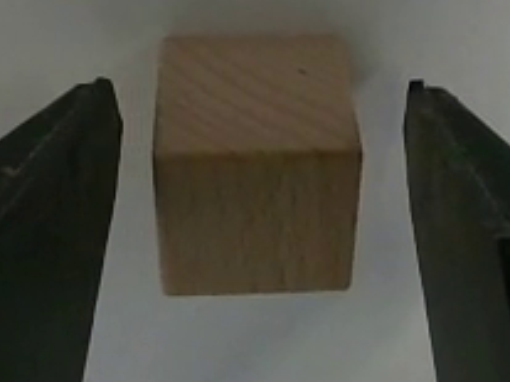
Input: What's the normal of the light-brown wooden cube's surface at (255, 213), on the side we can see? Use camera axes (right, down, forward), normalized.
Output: [0.00, 0.68, -0.74]
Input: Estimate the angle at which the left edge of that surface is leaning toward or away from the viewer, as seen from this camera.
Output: 0 degrees.
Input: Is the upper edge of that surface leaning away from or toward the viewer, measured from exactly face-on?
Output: Toward.
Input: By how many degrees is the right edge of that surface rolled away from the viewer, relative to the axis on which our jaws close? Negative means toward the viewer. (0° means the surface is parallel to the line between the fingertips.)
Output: 2
